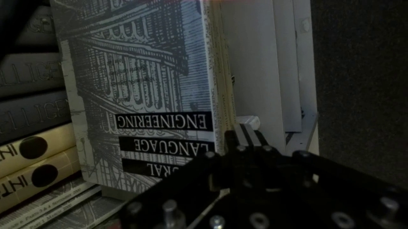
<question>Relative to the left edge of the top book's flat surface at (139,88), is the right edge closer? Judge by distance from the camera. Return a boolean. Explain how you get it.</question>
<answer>Normal (right, down, forward): (-0.49, 0.18, -0.85)
Result: True</answer>
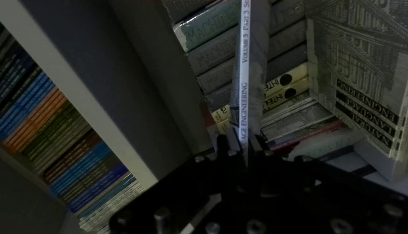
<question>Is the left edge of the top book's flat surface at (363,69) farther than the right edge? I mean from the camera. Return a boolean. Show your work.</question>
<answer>Normal (right, down, forward): (-0.92, 0.39, 0.03)
Result: True</answer>
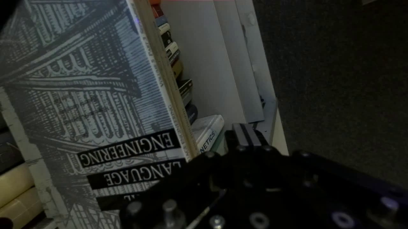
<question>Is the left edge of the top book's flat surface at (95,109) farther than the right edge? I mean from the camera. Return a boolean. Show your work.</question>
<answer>Normal (right, down, forward): (-0.35, 0.27, -0.90)
Result: True</answer>
